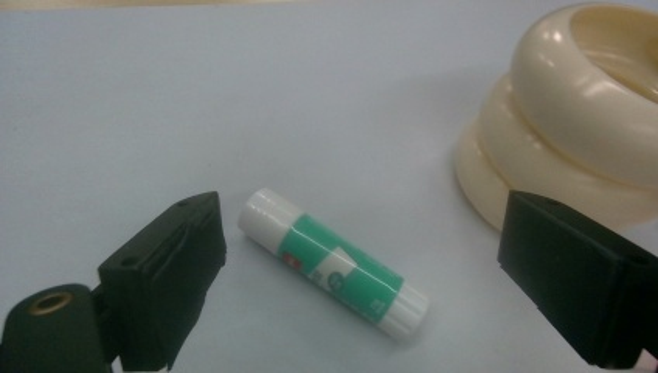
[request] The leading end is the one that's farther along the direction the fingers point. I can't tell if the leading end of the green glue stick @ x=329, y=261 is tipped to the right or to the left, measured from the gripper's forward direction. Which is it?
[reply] To the left.
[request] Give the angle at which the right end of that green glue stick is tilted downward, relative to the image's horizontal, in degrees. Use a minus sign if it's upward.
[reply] 35
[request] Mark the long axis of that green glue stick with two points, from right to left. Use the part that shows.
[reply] x=419, y=325 and x=246, y=202
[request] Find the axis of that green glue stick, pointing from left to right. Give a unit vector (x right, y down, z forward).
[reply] (0.82, 0.54, -0.19)
